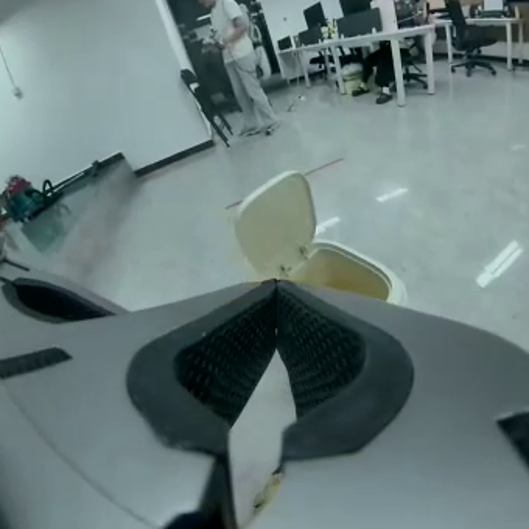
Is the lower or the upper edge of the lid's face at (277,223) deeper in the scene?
lower
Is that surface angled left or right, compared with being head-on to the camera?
right
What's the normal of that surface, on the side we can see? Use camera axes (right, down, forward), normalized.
(0.57, 0.57, -0.59)
